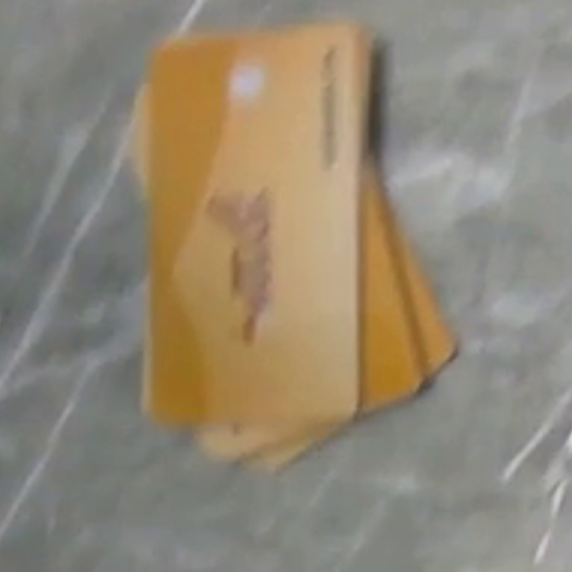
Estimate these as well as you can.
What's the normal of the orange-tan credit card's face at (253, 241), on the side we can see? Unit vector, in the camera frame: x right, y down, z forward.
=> (-0.60, -0.25, -0.76)
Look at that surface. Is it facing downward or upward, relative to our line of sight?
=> Up
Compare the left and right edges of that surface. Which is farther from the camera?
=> Left
